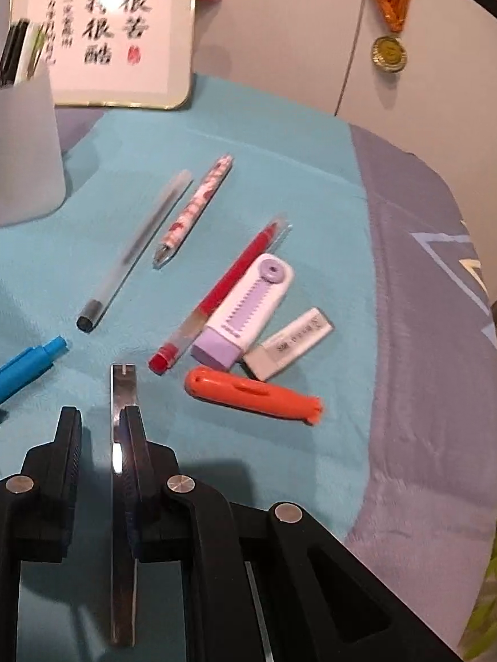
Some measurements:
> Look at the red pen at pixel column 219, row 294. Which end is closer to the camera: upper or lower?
Lower.
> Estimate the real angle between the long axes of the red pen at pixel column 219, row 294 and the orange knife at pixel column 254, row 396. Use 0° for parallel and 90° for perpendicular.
66 degrees.
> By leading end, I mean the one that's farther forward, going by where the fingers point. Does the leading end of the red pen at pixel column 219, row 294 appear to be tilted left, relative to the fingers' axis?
No.
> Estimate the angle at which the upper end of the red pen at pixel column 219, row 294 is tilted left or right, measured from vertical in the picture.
40 degrees right.
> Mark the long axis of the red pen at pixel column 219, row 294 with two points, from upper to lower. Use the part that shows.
column 282, row 214 and column 152, row 371
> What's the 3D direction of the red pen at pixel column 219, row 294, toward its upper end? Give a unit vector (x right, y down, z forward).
x=0.48, y=-0.66, z=0.58
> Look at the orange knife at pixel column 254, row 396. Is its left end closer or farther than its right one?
Closer.
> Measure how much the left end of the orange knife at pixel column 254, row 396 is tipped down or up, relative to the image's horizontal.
15 degrees up.
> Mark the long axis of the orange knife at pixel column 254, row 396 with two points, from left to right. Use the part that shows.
column 186, row 377 and column 322, row 414
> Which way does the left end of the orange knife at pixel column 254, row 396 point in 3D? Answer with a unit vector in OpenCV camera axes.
x=-0.93, y=-0.27, z=-0.23
